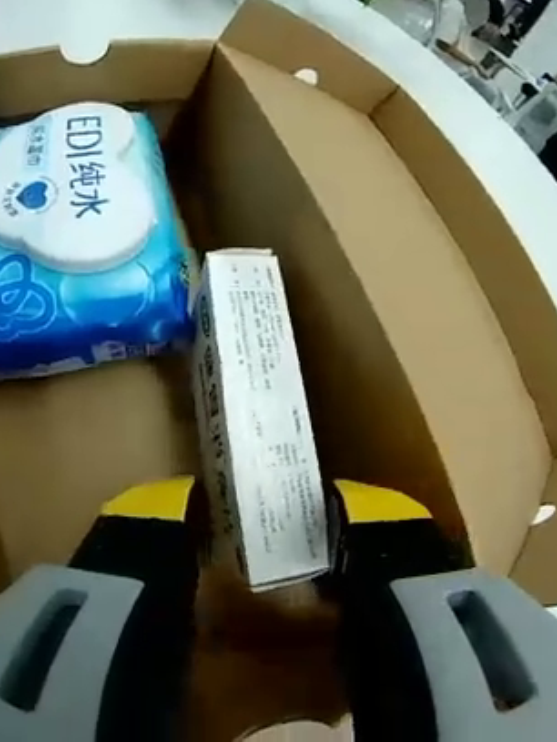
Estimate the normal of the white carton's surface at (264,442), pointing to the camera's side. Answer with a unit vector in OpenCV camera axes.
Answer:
x=0.29, y=-0.35, z=-0.89
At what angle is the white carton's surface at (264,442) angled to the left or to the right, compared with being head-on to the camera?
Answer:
15° to the right.
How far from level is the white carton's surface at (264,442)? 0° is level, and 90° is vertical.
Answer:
4°.
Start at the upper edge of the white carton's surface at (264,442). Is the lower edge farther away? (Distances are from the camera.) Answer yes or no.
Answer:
No.
